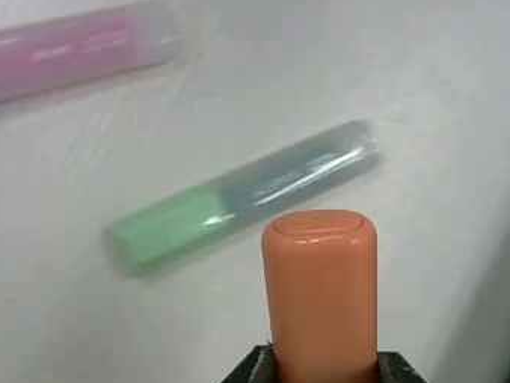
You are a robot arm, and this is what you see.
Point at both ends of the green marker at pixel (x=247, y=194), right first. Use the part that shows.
(x=375, y=138) and (x=117, y=253)
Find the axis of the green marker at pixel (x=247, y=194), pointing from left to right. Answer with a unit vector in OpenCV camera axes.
[0.88, -0.40, 0.25]
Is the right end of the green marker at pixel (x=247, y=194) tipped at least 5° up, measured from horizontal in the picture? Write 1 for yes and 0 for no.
1
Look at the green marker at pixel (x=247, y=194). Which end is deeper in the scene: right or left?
The right end
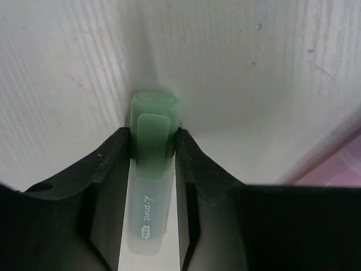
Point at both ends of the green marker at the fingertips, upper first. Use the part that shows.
(x=154, y=91) and (x=147, y=254)
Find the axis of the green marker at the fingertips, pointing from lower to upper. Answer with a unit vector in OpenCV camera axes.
[0.08, -0.82, -0.56]
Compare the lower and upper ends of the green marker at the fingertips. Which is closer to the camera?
The upper end
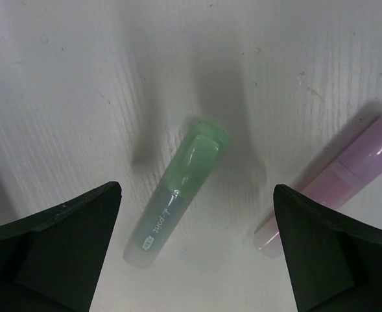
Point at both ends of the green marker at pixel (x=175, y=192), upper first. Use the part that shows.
(x=215, y=125) and (x=132, y=265)
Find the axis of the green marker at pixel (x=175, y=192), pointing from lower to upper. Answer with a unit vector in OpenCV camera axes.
[0.45, -0.78, -0.43]
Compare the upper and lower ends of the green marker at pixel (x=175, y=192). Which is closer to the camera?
The upper end
